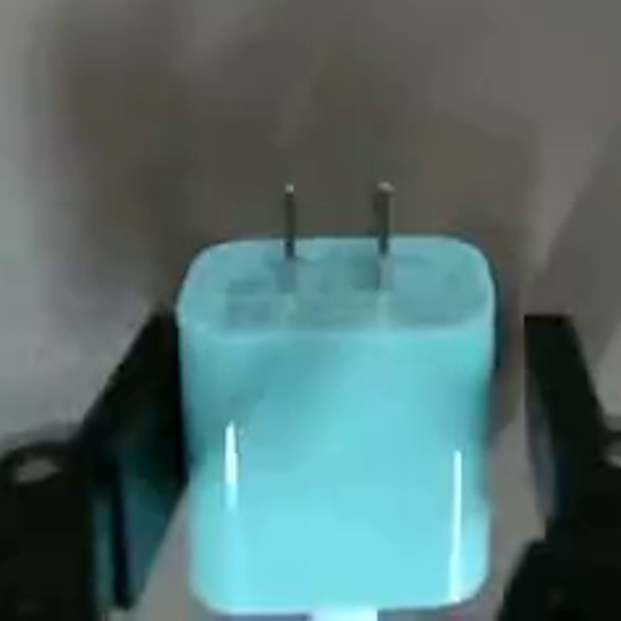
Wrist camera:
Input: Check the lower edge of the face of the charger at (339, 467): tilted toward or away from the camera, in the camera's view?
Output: Away
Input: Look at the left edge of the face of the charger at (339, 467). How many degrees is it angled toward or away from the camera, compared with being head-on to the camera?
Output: 1° away
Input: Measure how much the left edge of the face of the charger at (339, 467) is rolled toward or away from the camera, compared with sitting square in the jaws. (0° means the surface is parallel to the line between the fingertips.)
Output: 4° toward
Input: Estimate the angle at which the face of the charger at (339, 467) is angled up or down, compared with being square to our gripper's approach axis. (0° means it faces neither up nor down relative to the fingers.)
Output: 2° down
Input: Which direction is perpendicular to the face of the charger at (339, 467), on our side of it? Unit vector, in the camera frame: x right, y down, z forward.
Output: x=-0.04, y=0.43, z=-0.90
